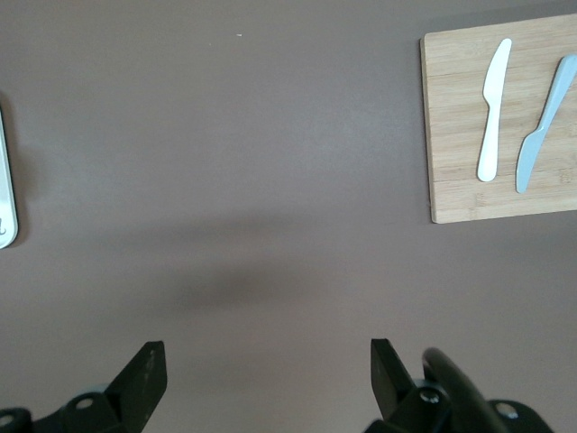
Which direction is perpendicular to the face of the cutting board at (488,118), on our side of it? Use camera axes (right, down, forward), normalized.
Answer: x=-0.04, y=0.12, z=-0.99
